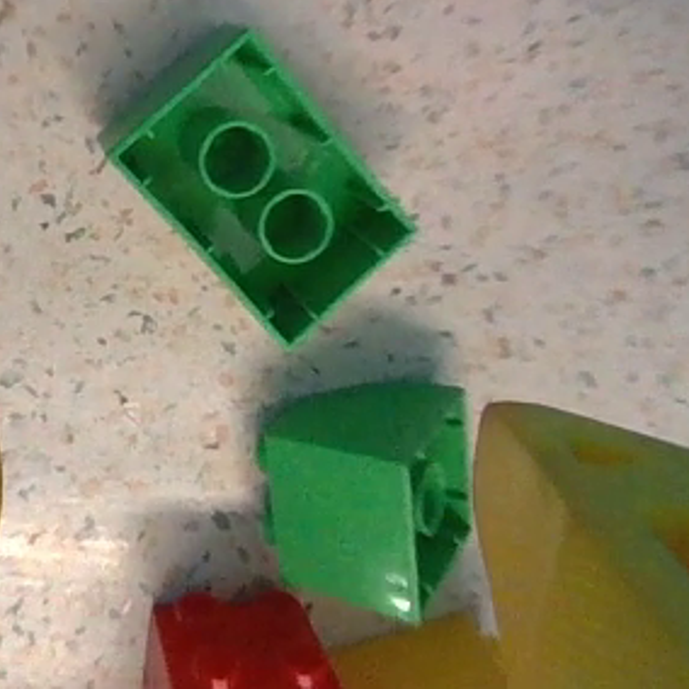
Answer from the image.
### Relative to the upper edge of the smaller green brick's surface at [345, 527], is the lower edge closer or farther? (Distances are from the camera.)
farther

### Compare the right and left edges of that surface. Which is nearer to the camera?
right

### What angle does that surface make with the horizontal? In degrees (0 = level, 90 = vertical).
45 degrees

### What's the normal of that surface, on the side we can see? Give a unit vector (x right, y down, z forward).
[-0.43, 0.36, -0.83]

